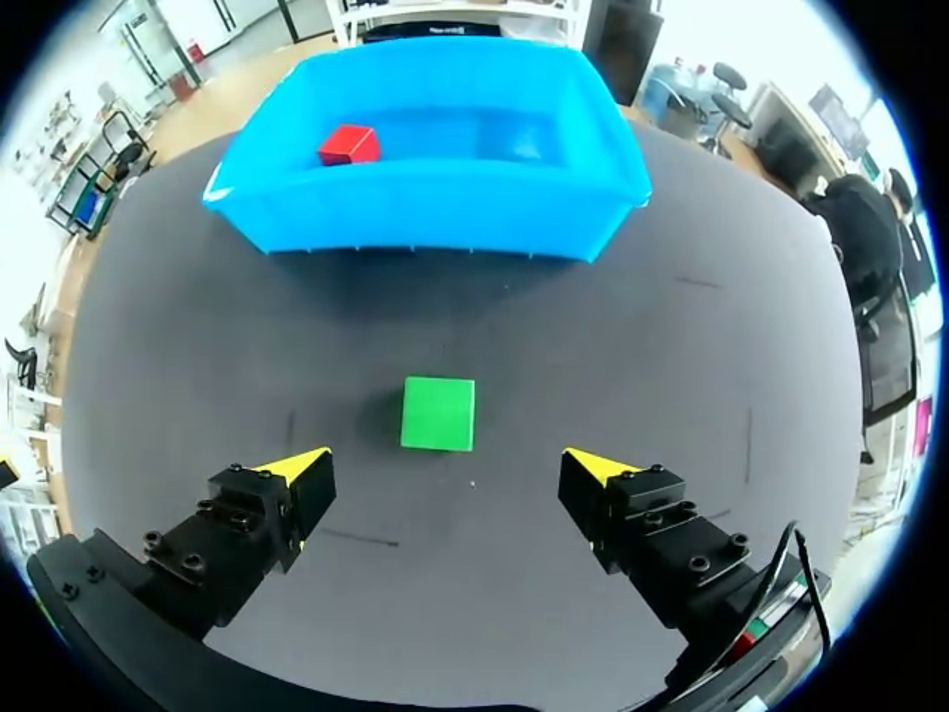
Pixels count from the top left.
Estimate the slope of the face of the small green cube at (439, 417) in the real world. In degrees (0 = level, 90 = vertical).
3 degrees
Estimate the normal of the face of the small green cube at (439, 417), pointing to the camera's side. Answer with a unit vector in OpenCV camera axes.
x=0.06, y=-0.20, z=-0.98
